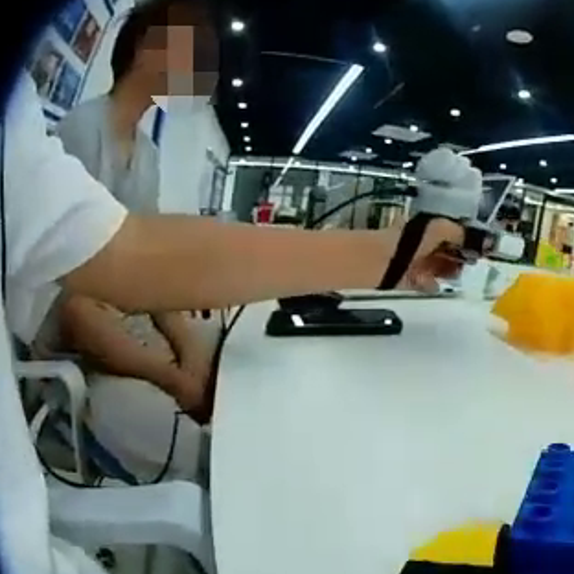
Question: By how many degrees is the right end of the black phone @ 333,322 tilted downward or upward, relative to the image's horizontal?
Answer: up by 2 degrees

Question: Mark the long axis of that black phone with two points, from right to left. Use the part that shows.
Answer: 401,321 and 265,325

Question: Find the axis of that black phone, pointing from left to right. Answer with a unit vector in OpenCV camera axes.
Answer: (1.00, 0.01, -0.02)

